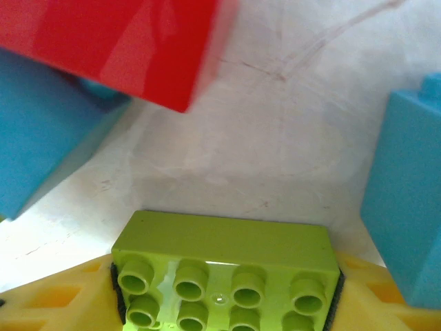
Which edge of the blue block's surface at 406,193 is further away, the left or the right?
Left.
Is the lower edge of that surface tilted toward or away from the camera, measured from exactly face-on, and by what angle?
Toward by 4 degrees.
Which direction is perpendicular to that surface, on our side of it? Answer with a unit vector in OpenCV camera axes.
x=-0.99, y=-0.05, z=0.09
